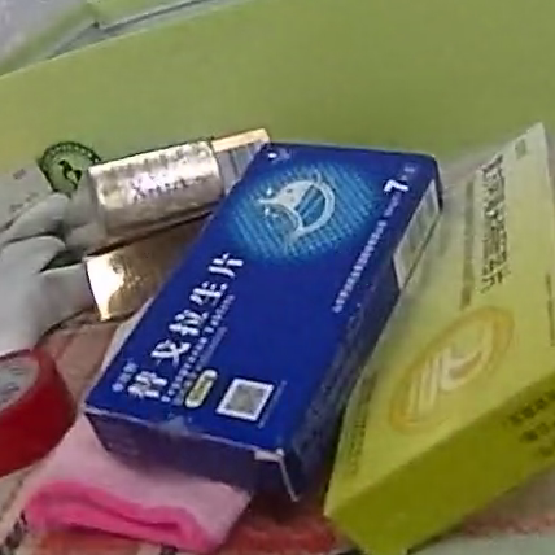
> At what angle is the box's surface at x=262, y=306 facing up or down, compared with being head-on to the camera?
up by 46 degrees
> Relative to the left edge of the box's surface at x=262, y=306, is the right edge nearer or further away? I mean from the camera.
nearer
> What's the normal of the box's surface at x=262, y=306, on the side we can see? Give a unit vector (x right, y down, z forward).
[-0.22, -0.72, -0.66]
